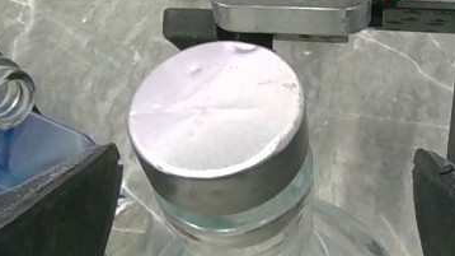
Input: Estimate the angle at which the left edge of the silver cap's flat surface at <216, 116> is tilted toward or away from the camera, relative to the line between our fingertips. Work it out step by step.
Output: Normal (right, down, forward): (-0.19, -0.58, -0.79)
Line between the fingertips: (0.99, 0.01, -0.11)
Result: Away from the camera by 6°
